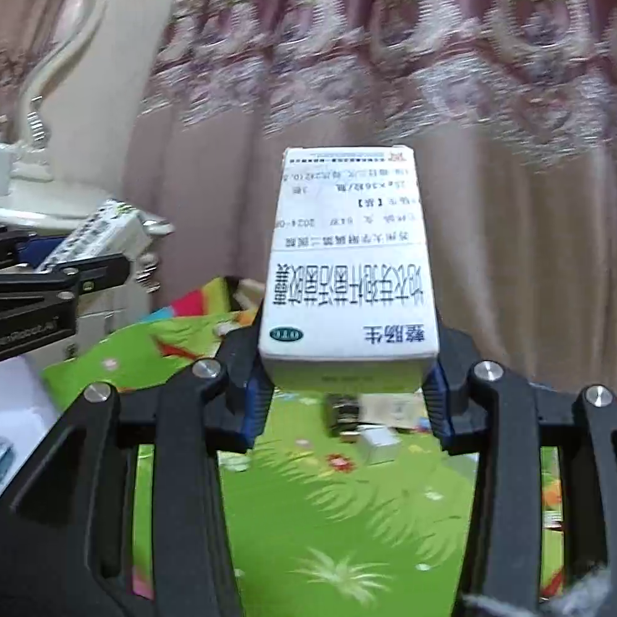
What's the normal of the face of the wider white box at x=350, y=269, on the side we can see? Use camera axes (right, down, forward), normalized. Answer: (-0.12, -0.44, -0.89)
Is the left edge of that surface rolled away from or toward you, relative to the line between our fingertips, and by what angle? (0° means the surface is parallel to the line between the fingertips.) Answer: Away by 2 degrees
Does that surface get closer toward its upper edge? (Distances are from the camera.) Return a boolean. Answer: False
